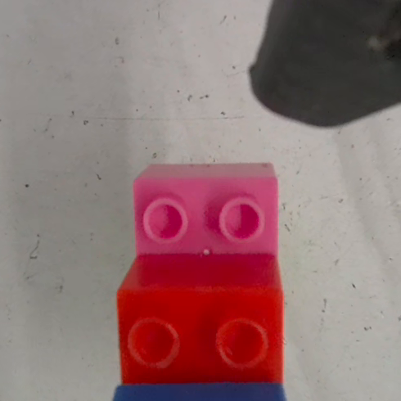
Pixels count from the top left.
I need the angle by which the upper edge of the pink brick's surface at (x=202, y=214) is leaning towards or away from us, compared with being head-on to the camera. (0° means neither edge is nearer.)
7 deg towards
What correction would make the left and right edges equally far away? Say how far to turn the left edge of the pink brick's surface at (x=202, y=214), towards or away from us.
Turn it 2 deg towards us
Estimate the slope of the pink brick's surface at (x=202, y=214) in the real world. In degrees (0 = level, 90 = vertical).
9 deg
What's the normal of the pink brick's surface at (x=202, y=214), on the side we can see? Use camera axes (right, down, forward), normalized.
x=-0.04, y=0.09, z=-1.00
